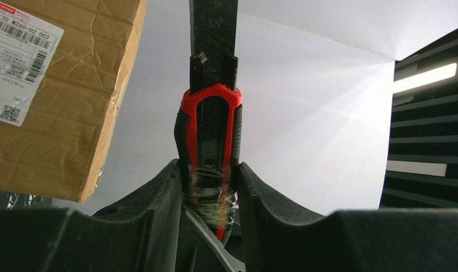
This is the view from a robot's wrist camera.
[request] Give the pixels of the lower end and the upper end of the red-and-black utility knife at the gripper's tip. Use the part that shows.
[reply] (x=212, y=242) and (x=210, y=0)
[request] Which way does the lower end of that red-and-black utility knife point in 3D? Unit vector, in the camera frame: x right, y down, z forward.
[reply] [-0.02, 0.90, 0.43]
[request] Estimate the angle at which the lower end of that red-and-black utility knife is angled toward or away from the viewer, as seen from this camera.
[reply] 29 degrees away
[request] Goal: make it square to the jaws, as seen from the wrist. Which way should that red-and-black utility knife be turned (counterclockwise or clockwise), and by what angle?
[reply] 0 degrees
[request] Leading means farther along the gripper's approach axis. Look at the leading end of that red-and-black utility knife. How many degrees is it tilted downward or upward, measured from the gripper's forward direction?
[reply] 66 degrees up
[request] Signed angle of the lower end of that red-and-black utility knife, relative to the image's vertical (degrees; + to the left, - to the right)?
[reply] 0
